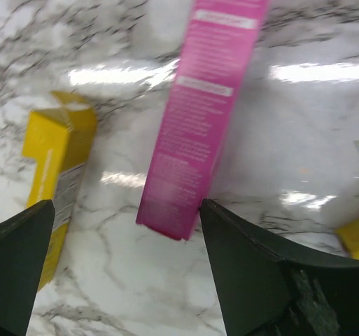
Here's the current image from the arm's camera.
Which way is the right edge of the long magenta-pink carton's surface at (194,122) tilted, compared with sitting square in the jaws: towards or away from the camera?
Towards
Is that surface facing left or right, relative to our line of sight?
Left
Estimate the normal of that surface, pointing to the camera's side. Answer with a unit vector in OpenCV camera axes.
(-0.22, 0.20, -0.95)
